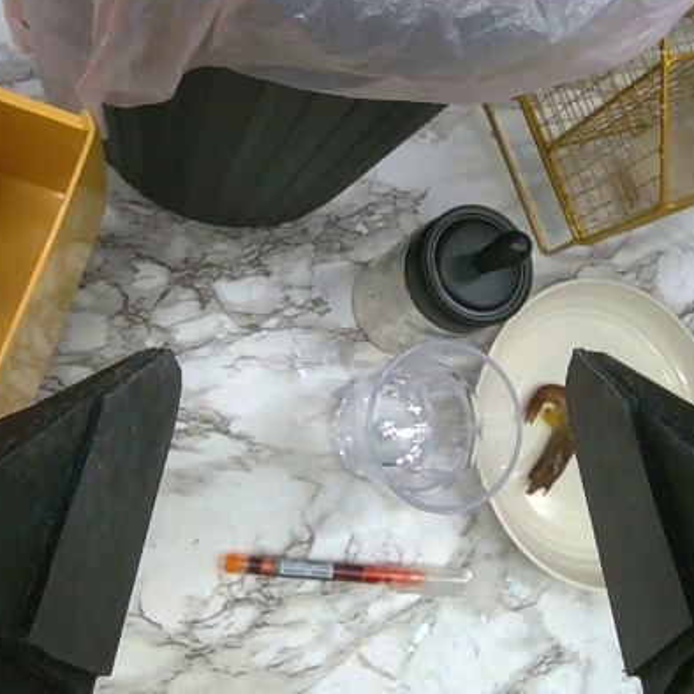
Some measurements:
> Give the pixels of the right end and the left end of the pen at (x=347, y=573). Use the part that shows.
(x=469, y=583) and (x=224, y=562)
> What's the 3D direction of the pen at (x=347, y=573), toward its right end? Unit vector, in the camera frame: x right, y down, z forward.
x=0.94, y=0.20, z=0.29
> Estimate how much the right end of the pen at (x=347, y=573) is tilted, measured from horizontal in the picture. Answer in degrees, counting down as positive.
5
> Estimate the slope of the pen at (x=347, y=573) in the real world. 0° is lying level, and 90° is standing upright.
1°
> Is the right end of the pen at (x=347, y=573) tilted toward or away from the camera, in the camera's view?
away
